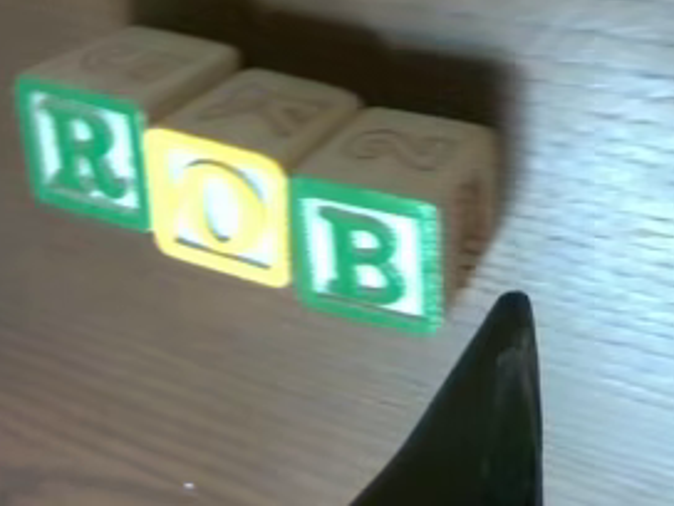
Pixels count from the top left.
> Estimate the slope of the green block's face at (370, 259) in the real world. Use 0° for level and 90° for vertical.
1 degree
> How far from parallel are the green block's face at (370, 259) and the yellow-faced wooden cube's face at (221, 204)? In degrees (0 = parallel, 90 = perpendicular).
1 degree
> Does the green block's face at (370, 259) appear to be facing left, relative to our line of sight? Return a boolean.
True
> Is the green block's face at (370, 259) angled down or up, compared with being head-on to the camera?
Down
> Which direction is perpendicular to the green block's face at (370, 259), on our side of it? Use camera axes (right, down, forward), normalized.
[-0.49, 0.53, -0.70]
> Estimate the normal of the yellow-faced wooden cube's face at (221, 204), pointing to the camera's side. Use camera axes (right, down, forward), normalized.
[-0.50, 0.53, -0.69]
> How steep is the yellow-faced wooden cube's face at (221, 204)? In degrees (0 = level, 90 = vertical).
1 degree
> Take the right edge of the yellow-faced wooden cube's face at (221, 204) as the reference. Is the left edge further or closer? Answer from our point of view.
Further
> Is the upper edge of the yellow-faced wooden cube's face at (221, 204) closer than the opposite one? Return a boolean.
True
